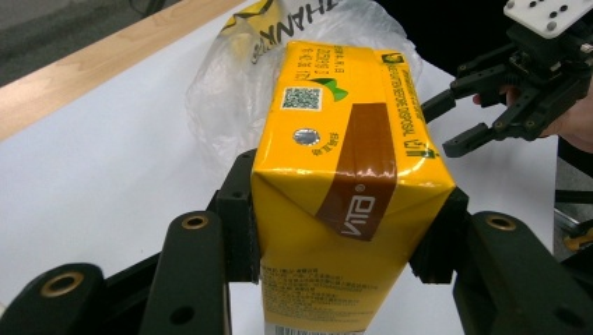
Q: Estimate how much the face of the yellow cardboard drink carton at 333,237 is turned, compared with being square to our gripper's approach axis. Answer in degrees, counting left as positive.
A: 3
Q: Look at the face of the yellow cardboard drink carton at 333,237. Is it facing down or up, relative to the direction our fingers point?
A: Down
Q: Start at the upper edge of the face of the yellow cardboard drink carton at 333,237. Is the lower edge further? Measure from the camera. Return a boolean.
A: True
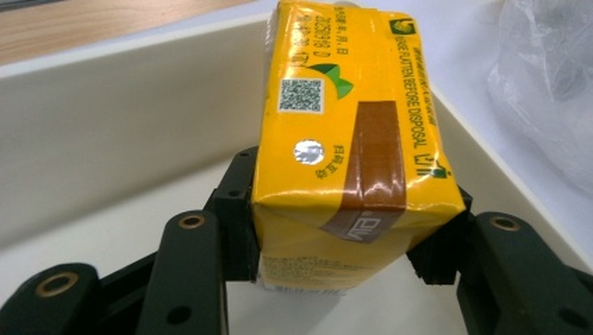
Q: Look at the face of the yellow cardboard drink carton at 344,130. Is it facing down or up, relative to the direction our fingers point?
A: Up
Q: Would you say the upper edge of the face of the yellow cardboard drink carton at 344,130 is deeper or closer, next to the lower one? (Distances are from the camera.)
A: Deeper
